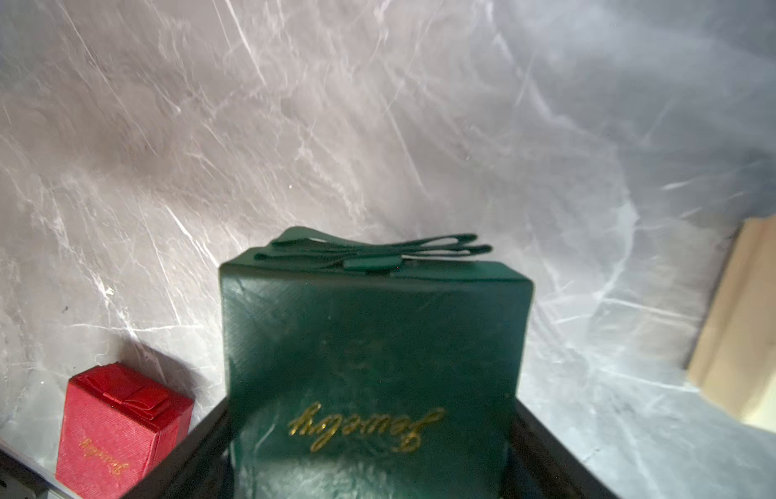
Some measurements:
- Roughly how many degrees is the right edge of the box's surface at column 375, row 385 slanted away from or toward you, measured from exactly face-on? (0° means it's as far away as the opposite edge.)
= 0°.
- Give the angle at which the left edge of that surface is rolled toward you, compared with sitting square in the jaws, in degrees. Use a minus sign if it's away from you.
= -1
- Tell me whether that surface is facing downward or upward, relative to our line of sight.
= Down.
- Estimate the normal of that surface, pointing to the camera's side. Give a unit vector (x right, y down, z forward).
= [0.04, 0.17, -0.99]
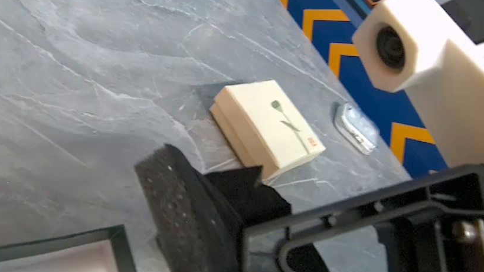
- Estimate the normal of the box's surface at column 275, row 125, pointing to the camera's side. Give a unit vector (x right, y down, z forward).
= [0.60, -0.56, -0.57]
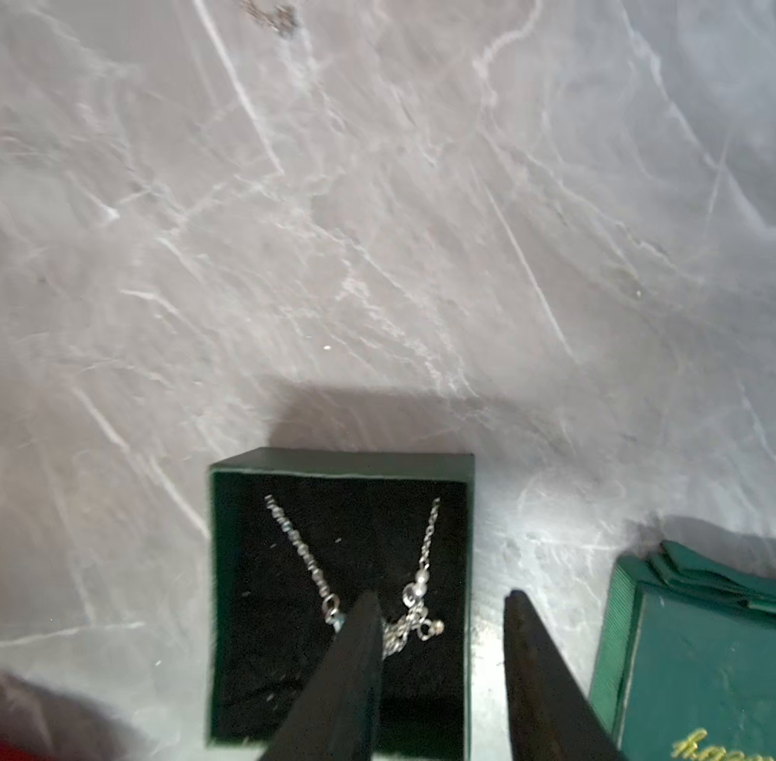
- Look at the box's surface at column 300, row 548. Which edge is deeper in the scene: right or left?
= Left.
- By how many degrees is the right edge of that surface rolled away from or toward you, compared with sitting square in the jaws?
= 0°.
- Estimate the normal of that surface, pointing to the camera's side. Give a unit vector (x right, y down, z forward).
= [-0.13, 0.00, -0.99]
